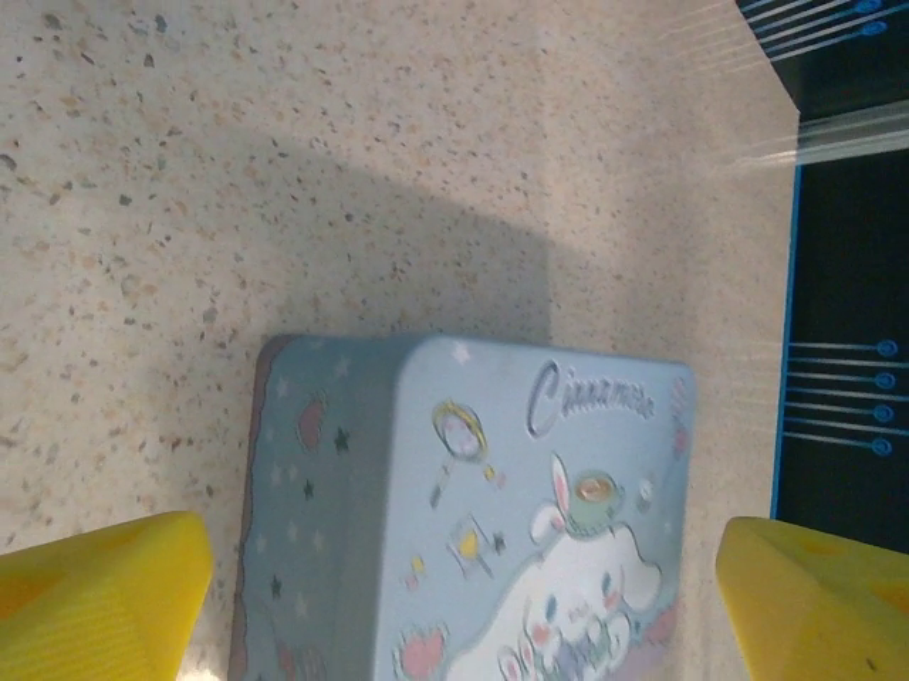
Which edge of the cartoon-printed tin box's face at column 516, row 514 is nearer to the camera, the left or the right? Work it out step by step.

Normal (right, down, forward): x=0.71, y=0.05, z=-0.71
Result: left

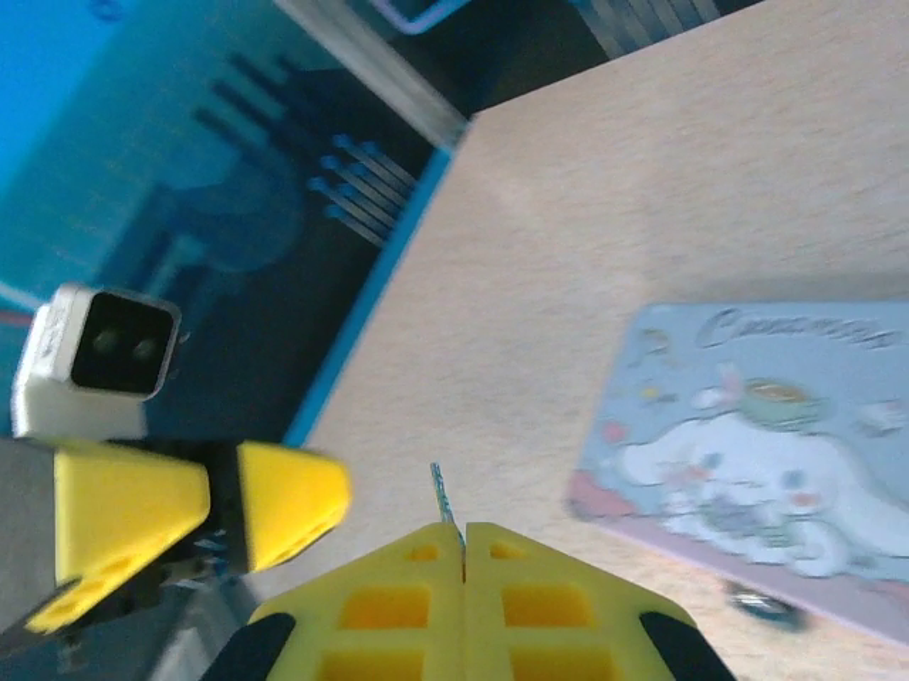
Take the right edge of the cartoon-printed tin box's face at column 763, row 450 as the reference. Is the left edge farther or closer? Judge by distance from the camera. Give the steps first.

Normal (right, down, forward): x=-0.71, y=-0.45, z=-0.55
Result: farther

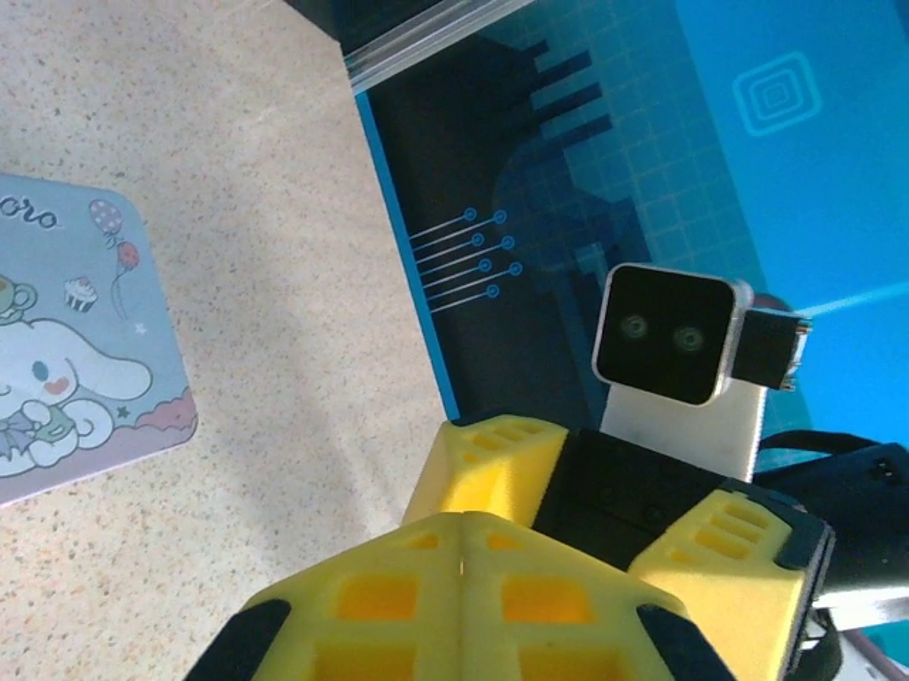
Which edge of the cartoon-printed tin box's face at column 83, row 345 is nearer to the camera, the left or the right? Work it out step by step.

Normal (right, down, forward): x=0.89, y=-0.26, z=-0.38
Result: left

